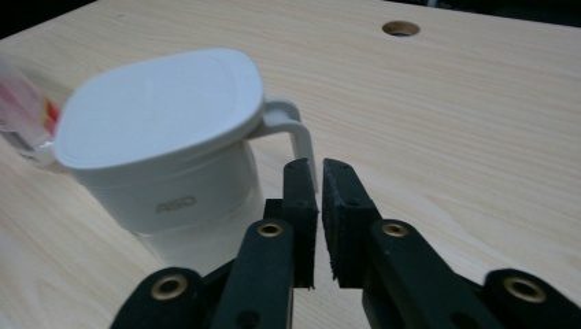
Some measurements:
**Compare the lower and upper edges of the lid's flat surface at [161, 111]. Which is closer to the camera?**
Lower

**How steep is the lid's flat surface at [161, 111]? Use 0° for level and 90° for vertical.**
1 degree

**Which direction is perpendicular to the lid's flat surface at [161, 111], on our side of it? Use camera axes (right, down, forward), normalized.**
(-0.05, -0.66, -0.75)

